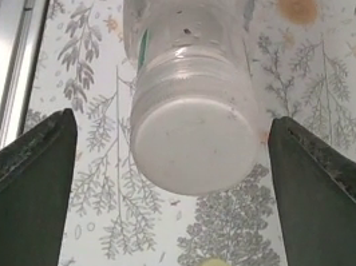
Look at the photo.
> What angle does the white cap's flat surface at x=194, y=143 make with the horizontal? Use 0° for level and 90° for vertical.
52°.
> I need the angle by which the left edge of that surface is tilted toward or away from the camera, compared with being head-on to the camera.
3° toward.
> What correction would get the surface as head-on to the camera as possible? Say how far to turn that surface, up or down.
Turn it 38° up.
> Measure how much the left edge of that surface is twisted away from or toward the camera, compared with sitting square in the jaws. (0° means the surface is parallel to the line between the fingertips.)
1° toward.
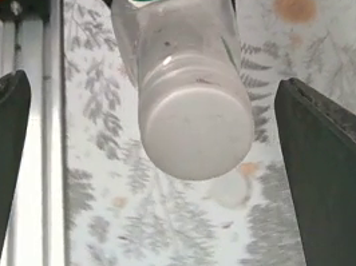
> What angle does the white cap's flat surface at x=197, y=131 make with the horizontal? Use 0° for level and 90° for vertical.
53°.
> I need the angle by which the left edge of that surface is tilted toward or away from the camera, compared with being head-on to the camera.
4° toward.
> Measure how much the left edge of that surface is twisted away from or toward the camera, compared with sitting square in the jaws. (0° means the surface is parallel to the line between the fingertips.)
0°.
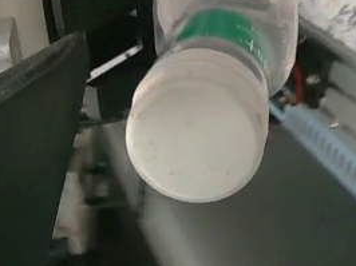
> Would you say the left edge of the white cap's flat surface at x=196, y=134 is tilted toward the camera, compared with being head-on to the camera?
Nope.
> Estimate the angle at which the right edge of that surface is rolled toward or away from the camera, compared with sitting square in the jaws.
5° toward.
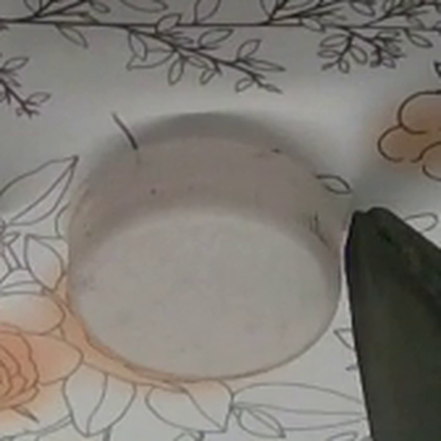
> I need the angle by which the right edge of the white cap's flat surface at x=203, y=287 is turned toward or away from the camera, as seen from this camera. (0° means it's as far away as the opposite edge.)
3° away.
